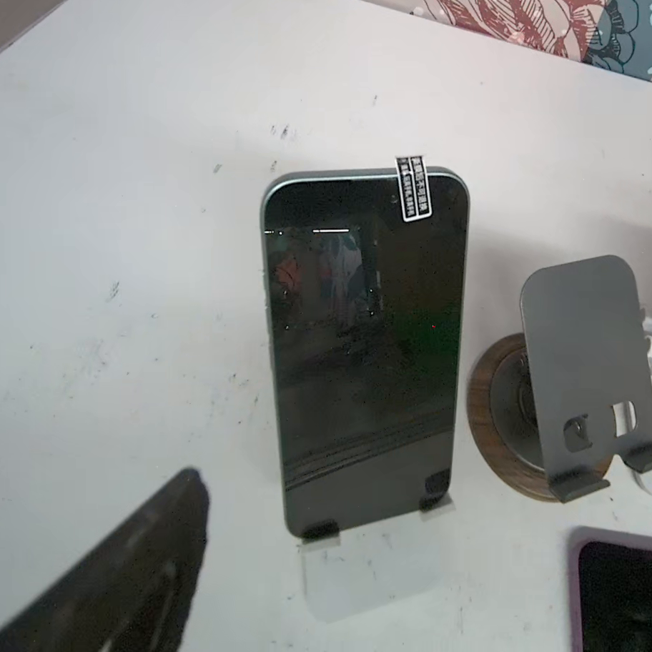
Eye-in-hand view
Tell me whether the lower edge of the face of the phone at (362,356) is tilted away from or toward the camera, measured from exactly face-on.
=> away
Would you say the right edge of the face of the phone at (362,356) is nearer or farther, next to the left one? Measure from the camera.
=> farther
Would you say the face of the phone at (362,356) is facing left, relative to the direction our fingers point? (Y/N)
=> N
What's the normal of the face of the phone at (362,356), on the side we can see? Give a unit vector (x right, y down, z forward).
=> (0.12, 0.52, -0.84)
